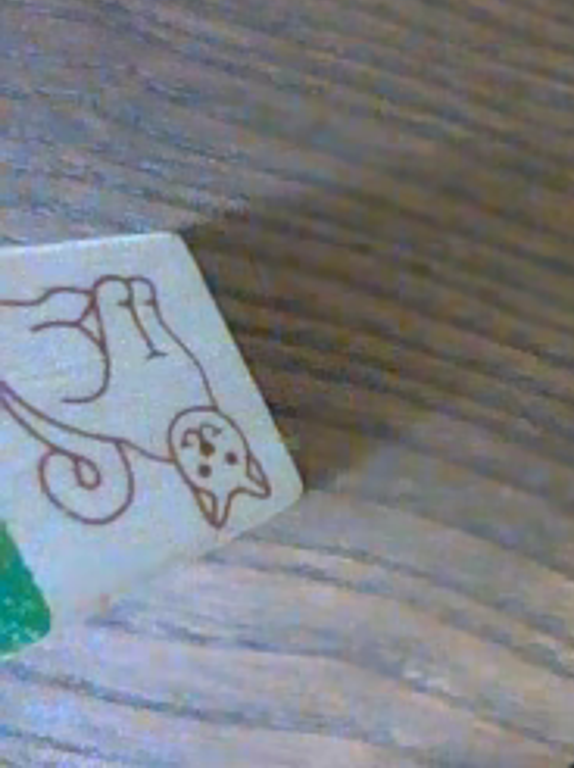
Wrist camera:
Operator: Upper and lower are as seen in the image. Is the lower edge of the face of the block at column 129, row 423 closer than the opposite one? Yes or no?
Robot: yes
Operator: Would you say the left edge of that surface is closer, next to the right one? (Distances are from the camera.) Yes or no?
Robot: yes
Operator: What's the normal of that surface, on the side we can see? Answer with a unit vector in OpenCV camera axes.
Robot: x=0.74, y=-0.32, z=-0.59
